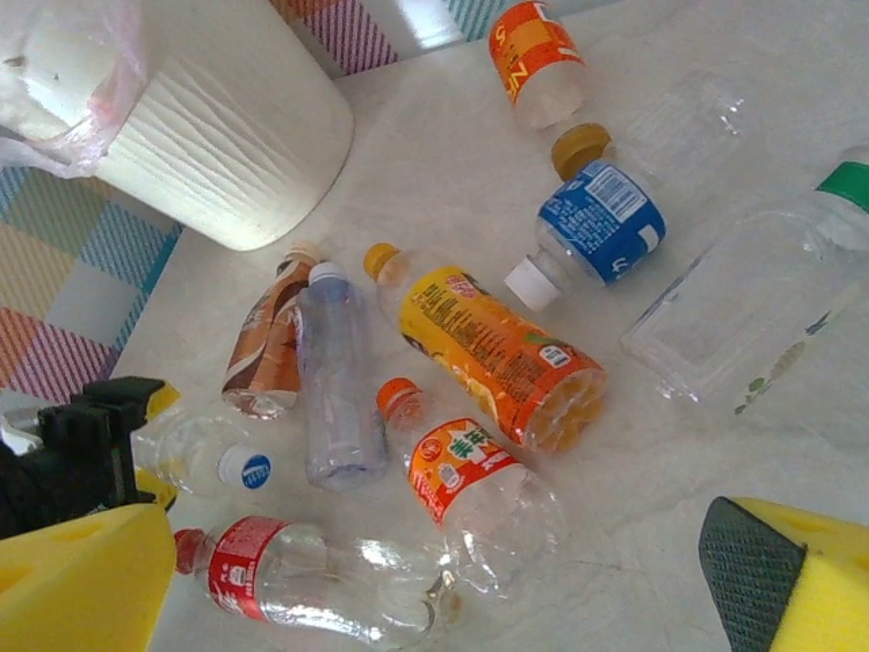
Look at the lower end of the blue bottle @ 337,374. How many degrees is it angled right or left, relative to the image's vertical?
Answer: right by 6°
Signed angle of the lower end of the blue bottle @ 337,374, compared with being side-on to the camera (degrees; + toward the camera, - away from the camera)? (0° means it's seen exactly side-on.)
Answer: 32
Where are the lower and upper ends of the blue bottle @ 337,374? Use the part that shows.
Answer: 348,490 and 326,262
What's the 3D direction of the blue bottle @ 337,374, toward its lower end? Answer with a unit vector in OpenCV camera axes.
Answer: x=0.18, y=0.81, z=-0.55
